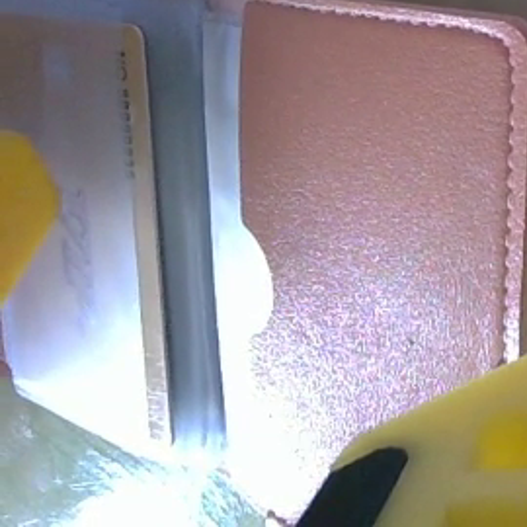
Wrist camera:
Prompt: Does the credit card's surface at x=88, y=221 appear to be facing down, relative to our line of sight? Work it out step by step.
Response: Normal (right, down, forward): (-0.71, 0.32, -0.63)
Result: Yes.

